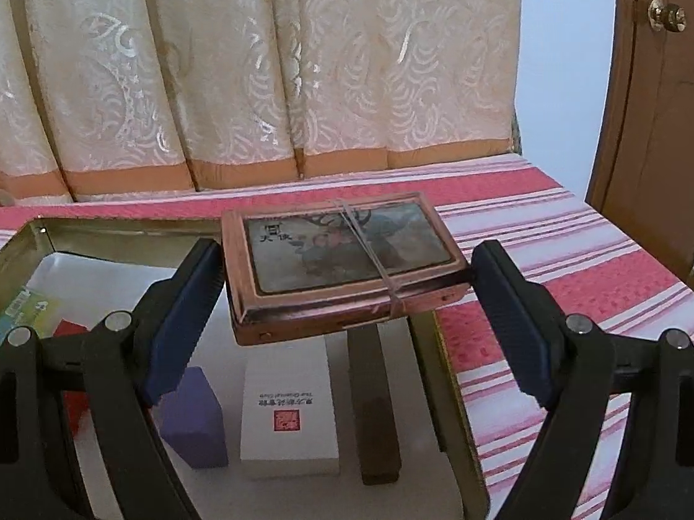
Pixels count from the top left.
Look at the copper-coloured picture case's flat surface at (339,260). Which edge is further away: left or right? The right edge.
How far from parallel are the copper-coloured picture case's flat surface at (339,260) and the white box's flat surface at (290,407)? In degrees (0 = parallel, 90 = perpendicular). 17 degrees.
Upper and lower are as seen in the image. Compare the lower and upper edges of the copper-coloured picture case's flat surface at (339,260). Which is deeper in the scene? The upper edge.
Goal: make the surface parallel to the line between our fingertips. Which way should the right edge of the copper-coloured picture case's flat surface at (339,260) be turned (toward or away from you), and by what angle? Turn it toward me by 8 degrees.
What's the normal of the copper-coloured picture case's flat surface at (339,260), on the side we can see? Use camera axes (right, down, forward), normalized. [0.14, -0.57, -0.81]
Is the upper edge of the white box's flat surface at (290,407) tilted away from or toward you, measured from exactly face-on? Away from me.
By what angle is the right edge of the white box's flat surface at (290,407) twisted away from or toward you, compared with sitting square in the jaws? Toward me by 1 degree.
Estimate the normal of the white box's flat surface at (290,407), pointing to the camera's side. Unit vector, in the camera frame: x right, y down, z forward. [-0.01, -0.76, -0.65]
